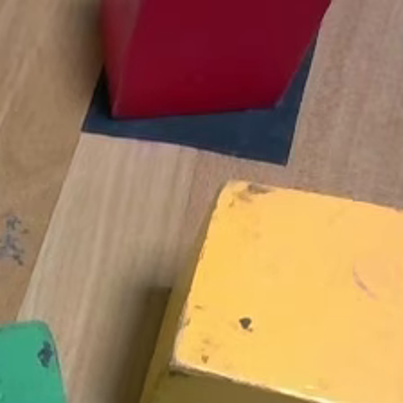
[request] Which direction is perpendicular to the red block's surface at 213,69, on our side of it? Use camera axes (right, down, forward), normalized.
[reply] (0.12, 0.82, -0.56)
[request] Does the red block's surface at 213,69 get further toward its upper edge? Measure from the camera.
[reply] no
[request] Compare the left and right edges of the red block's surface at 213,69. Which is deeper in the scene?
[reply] right
